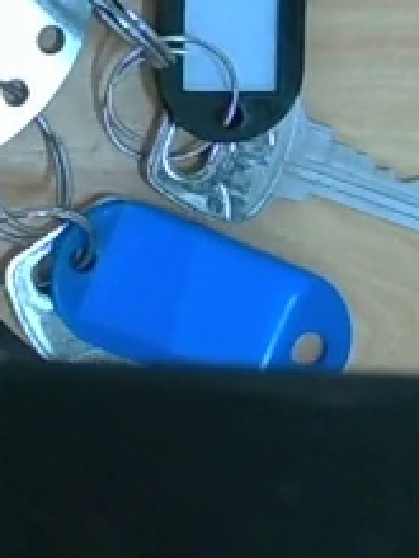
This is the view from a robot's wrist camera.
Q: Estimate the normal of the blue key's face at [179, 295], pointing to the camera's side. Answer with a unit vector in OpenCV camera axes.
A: x=0.32, y=0.25, z=-0.92
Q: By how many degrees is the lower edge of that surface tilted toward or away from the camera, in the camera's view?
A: Away by 16 degrees.
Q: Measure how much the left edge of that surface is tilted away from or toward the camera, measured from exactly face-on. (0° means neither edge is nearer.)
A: Toward by 18 degrees.
